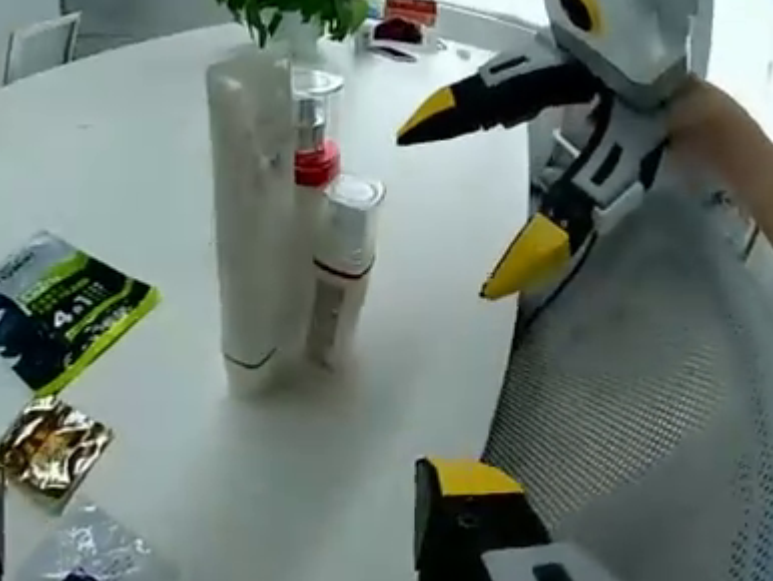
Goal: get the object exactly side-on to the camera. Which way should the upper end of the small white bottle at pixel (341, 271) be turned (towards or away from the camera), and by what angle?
turn it 38 degrees away from the camera
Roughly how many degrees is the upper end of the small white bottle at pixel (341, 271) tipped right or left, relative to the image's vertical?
10 degrees right
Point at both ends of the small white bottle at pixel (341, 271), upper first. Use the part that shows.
(356, 176) and (322, 365)
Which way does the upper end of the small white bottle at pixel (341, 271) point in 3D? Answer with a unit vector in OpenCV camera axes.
[0.21, -0.77, -0.61]
